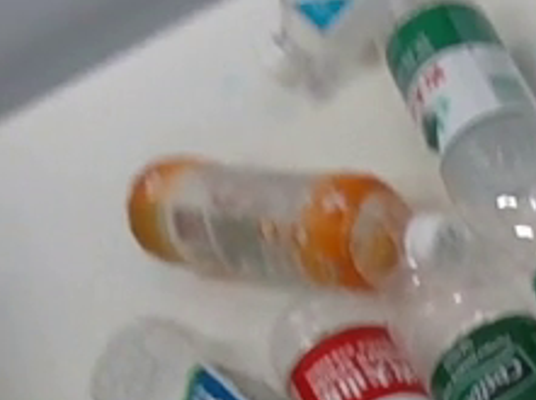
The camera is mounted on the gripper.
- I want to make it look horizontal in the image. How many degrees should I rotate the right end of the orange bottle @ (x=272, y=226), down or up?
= Turn it 7 deg up
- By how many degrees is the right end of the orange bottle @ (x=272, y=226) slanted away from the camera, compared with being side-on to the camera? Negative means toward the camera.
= -46
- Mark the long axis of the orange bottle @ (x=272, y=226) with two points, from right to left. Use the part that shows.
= (x=406, y=243) and (x=128, y=208)
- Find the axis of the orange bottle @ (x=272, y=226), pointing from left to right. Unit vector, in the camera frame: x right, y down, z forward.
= x=0.69, y=0.07, z=-0.72
